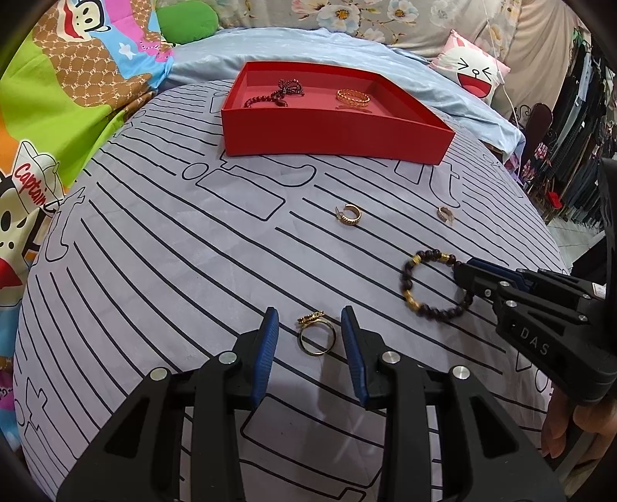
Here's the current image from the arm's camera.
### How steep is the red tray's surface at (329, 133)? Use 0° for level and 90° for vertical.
89°

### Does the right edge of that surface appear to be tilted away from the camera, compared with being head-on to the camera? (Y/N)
Y

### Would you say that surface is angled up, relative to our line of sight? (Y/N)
N

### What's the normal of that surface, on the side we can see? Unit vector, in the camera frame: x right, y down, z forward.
[0.14, 0.85, -0.51]

